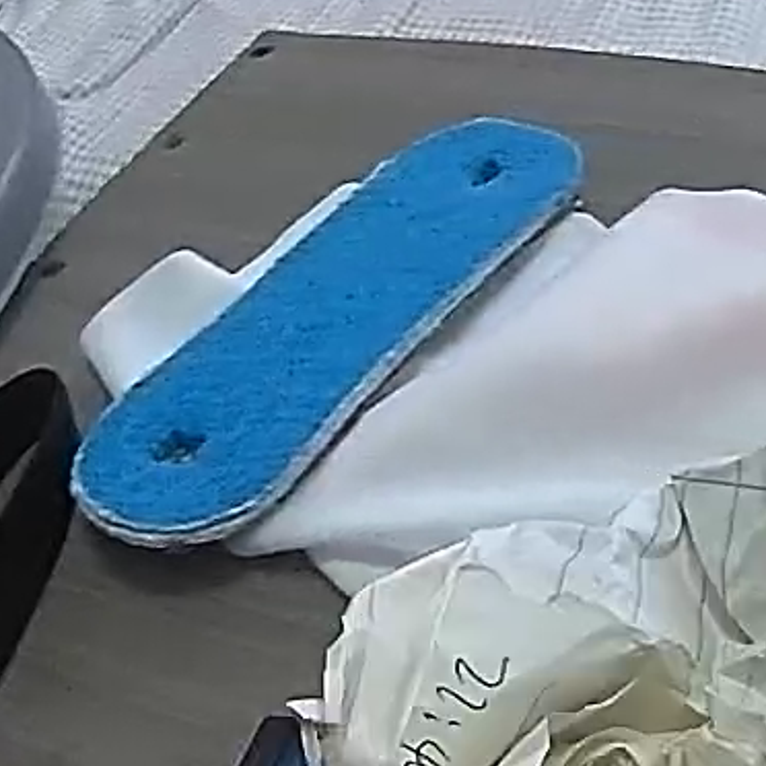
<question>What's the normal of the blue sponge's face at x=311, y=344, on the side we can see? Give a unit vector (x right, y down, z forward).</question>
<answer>[-0.22, -0.75, -0.62]</answer>
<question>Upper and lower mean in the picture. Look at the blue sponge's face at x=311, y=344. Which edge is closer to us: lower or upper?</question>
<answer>The lower edge.</answer>
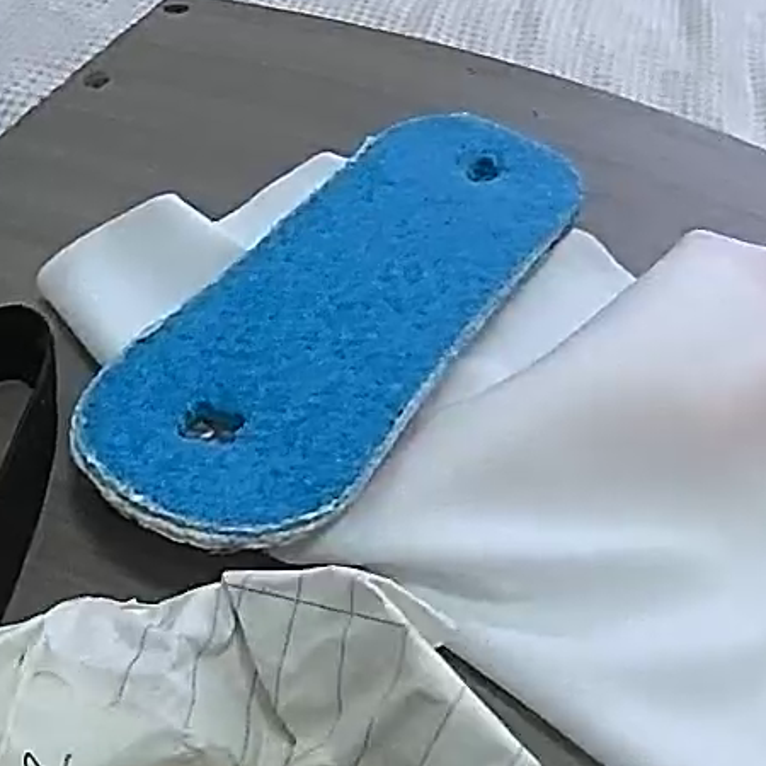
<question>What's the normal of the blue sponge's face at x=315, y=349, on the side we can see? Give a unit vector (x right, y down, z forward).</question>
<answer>[0.11, -0.73, -0.67]</answer>
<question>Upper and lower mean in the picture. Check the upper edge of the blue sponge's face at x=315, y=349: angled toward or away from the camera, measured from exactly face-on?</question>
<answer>Away from the camera.</answer>
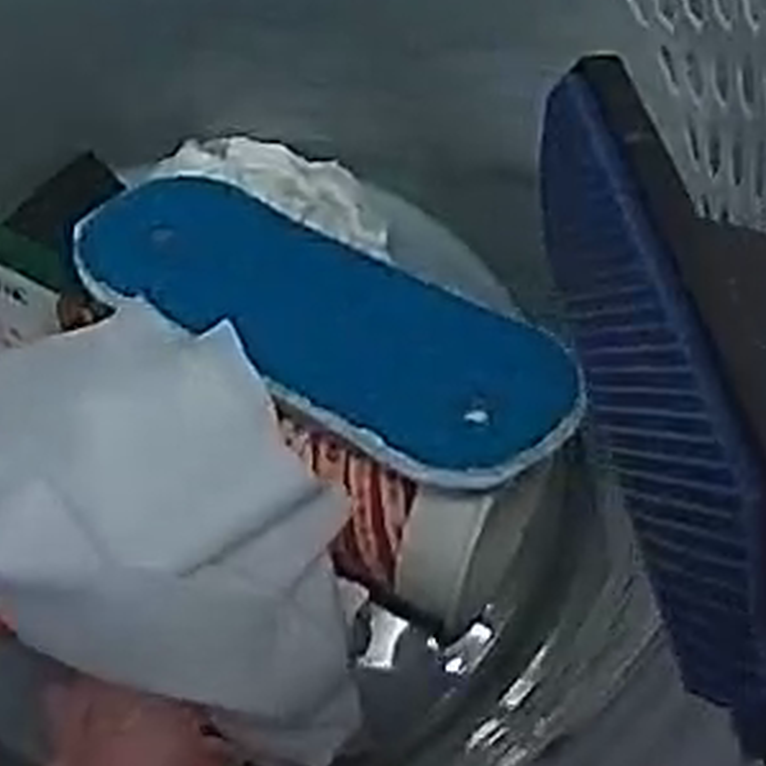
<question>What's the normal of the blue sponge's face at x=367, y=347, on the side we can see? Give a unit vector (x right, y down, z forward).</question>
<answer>[-0.16, -0.54, -0.83]</answer>
